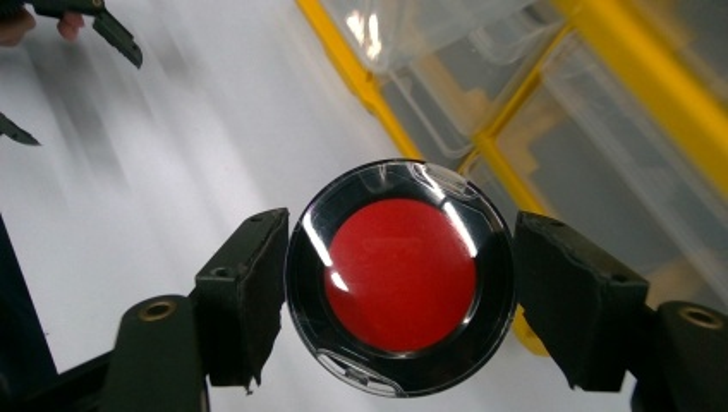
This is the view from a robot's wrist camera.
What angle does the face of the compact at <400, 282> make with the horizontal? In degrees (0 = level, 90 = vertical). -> 14 deg
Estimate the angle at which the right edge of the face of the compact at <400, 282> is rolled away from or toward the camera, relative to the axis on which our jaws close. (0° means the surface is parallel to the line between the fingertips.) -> away from the camera by 1 deg
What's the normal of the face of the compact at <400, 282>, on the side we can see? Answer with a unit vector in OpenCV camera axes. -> x=0.02, y=-0.07, z=-1.00
